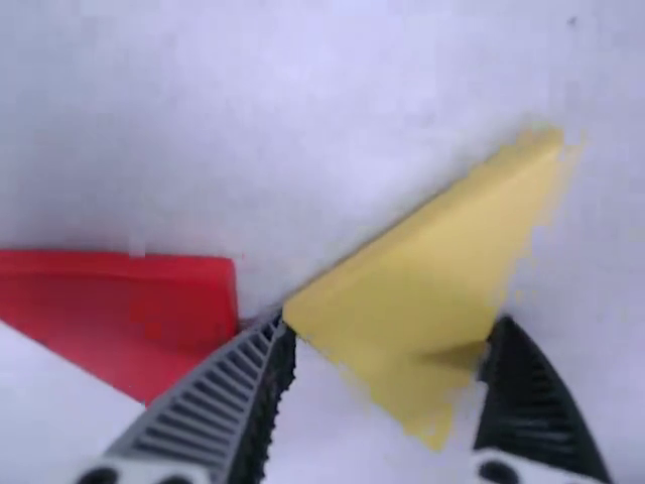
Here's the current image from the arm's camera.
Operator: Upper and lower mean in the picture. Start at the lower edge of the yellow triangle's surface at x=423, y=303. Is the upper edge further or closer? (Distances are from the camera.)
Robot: closer
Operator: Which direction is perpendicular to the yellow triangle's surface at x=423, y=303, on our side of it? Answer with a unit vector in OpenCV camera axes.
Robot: (-0.01, 0.53, -0.85)
